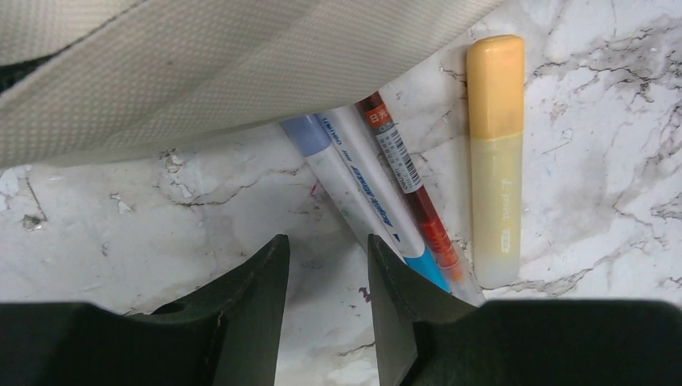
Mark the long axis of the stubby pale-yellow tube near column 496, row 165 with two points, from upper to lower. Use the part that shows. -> column 495, row 36 and column 497, row 288
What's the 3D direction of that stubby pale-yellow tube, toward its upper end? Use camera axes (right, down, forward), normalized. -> [-0.17, -0.92, -0.35]
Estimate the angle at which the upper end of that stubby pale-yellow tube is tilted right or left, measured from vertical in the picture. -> 0°
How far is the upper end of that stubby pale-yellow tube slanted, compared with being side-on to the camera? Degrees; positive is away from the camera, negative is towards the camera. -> -21
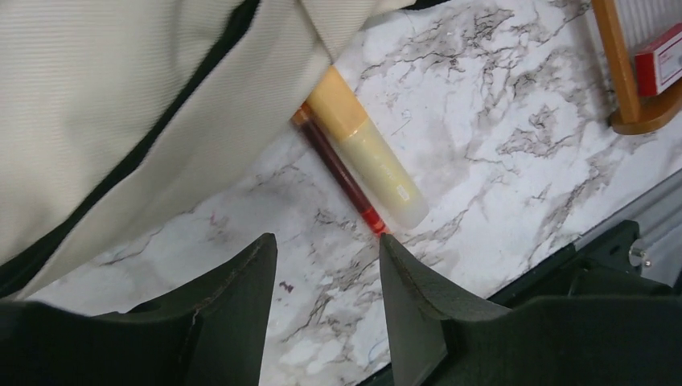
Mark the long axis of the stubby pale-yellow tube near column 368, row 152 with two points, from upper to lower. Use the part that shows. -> column 316, row 78 and column 418, row 224
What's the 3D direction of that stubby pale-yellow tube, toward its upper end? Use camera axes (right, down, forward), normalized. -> [-0.56, -0.71, -0.42]
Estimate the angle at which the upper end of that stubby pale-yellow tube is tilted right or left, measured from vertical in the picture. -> left by 35°
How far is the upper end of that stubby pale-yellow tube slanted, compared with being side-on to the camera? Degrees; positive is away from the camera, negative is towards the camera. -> -23
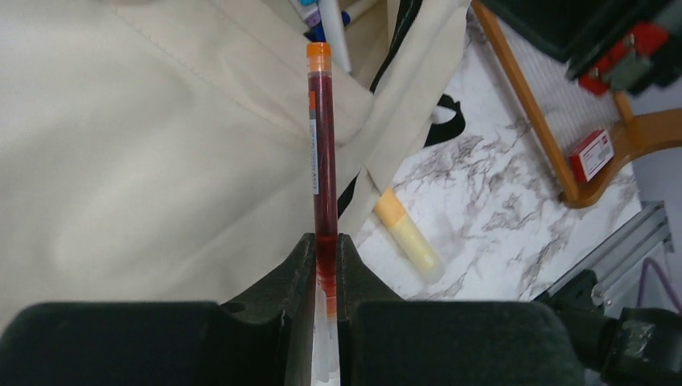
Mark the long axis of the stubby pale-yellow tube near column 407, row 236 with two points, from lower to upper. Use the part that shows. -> column 439, row 279 and column 377, row 194
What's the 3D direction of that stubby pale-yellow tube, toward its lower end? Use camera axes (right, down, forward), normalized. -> [0.58, 0.76, 0.30]
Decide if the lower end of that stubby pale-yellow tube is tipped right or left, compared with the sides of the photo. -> right
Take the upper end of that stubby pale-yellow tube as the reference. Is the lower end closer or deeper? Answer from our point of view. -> deeper
